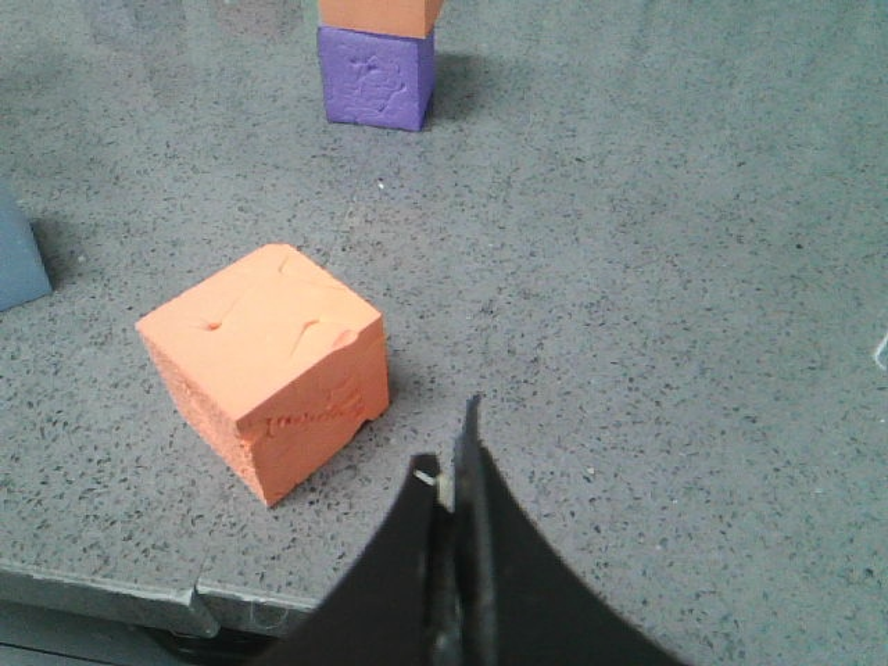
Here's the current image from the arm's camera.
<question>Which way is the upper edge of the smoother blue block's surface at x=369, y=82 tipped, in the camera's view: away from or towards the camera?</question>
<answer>Towards.</answer>
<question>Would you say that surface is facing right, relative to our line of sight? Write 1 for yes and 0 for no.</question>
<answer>0</answer>
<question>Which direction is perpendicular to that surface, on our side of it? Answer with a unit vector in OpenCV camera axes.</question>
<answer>[-0.17, 0.75, -0.64]</answer>
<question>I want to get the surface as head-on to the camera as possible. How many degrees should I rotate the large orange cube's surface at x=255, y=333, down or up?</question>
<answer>Turn it down by 41 deg.</answer>
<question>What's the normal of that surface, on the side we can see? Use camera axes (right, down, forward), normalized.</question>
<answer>[0.02, -0.65, -0.76]</answer>
